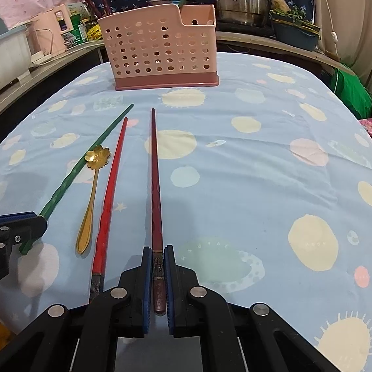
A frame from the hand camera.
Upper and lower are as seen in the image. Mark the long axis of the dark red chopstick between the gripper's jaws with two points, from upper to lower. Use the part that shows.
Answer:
(152, 108) and (160, 315)
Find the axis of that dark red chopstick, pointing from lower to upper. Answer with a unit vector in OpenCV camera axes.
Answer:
[-0.12, -0.72, 0.68]
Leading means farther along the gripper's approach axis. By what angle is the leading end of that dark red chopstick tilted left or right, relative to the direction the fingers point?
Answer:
3 degrees left
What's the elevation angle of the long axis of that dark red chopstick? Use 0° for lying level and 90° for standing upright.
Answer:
3 degrees
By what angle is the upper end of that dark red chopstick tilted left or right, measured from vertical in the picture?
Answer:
2 degrees left
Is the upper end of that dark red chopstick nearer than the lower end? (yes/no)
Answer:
No
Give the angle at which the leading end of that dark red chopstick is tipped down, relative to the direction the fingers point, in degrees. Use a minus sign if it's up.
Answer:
-36
